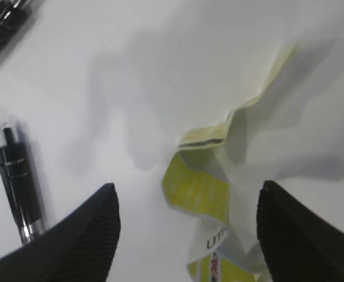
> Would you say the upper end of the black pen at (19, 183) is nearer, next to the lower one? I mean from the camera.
yep
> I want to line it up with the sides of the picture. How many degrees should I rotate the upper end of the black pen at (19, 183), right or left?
turn it 12° right
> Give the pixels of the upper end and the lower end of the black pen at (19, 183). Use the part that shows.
(7, 126) and (32, 241)
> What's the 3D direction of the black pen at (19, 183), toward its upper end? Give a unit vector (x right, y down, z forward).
x=-0.11, y=-0.97, z=-0.21
